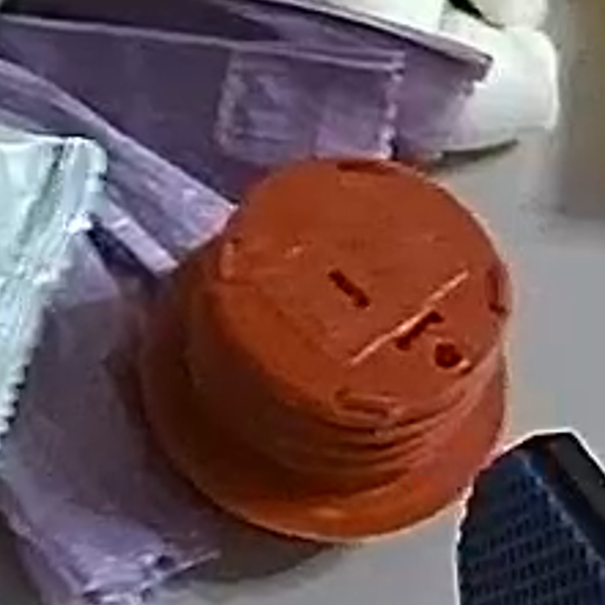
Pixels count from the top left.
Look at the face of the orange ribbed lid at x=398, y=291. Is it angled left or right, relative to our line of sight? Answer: right
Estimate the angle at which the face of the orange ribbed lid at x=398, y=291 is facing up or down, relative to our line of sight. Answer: up by 34°
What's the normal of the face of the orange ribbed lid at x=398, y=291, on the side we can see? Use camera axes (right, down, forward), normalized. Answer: [0.20, -0.54, -0.82]
